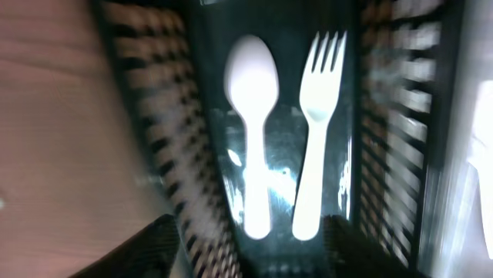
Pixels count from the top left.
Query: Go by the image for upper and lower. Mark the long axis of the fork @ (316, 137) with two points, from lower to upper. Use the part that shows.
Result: (304, 240) and (327, 32)
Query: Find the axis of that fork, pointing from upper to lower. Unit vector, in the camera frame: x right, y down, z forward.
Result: [0.01, 0.92, 0.40]
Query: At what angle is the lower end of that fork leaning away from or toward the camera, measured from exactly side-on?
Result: 26 degrees away
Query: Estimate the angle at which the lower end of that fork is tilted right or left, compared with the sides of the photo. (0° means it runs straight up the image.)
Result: 6 degrees left
